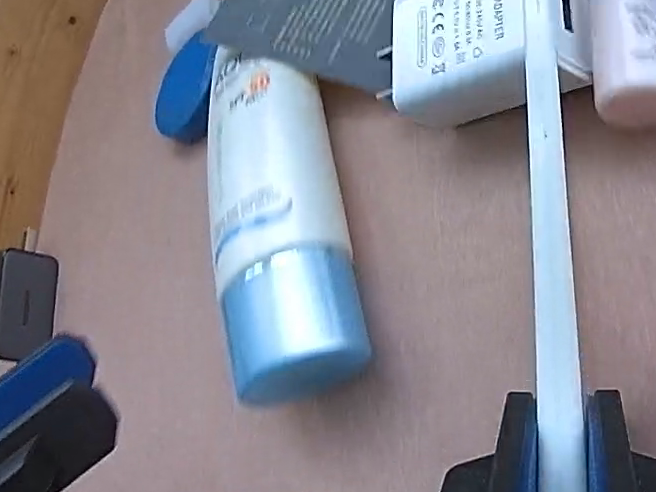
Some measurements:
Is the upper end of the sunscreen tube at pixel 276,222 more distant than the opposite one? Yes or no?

yes

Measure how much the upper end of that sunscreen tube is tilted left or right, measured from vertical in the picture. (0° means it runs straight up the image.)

left by 7°

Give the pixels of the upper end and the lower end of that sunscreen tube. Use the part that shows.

260,45 and 306,397

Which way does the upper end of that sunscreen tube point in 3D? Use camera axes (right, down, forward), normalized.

(-0.17, -0.85, 0.49)

